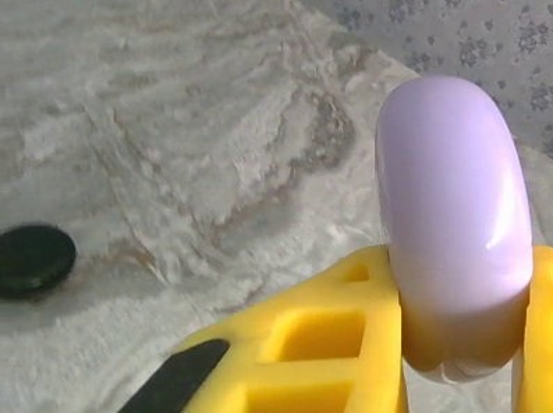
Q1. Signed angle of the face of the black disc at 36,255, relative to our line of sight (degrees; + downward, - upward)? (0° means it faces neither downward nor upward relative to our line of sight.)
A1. -33

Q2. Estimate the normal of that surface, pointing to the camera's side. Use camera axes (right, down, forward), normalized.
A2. x=0.26, y=-0.59, z=-0.76

